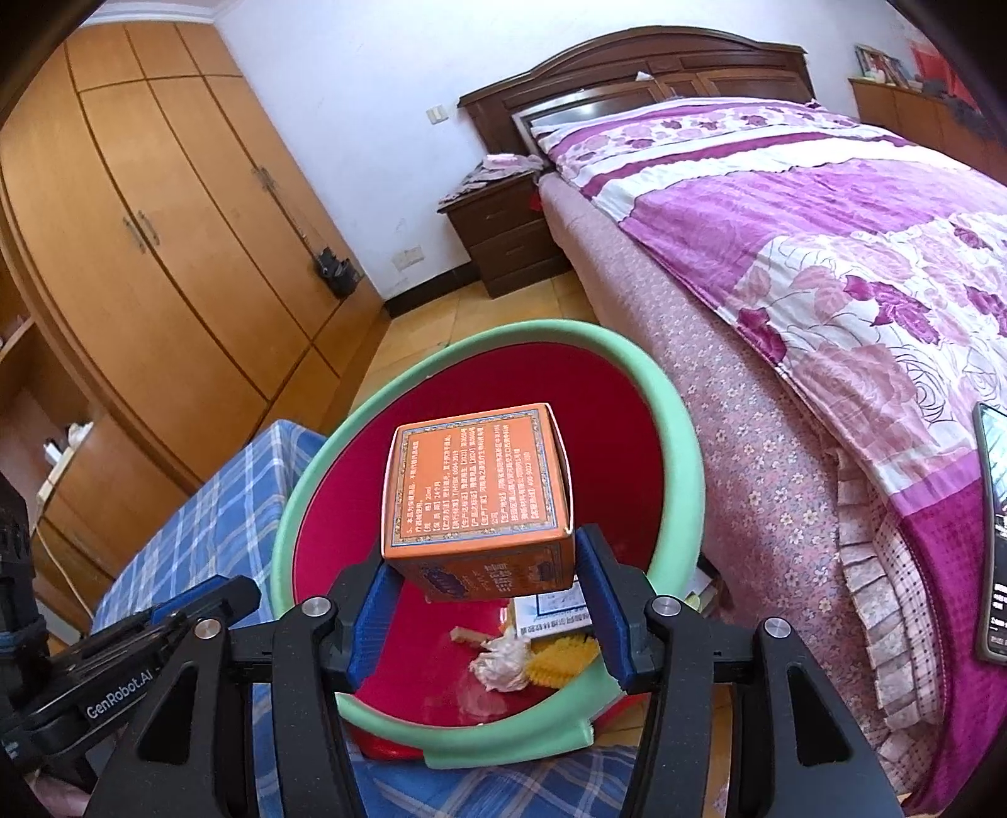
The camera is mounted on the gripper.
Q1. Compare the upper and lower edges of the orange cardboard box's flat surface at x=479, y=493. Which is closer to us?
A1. Lower

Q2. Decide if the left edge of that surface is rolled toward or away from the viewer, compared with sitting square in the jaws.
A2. Away

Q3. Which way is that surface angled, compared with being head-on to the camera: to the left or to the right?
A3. Left

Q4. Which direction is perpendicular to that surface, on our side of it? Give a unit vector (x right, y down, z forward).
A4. [-0.14, -0.65, -0.75]

